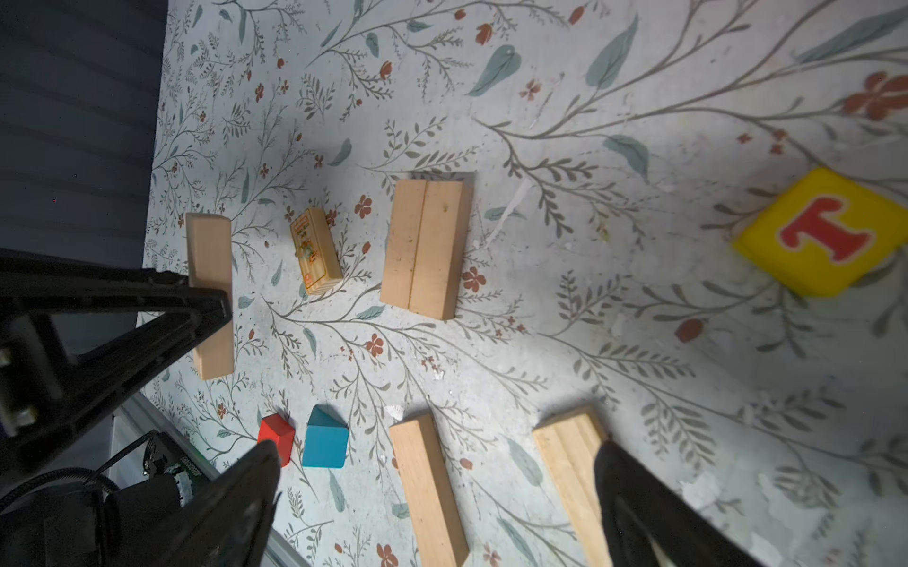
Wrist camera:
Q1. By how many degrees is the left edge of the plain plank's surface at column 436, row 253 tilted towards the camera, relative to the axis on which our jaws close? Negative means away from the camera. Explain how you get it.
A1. Normal (right, down, forward): (-0.48, -0.02, -0.88)
Line between the fingertips: (1.00, 0.00, 0.06)
Result: -32

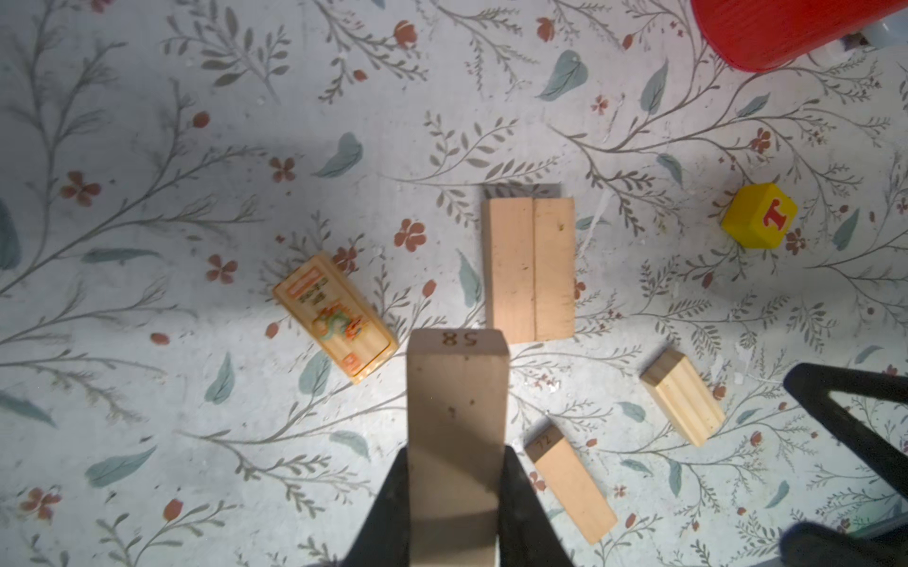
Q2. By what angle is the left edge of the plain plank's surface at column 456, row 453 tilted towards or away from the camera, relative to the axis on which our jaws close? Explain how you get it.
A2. Normal (right, down, forward): (0.02, 0.25, -0.97)
Line between the fingertips: (1.00, 0.00, 0.01)
Result: 0°

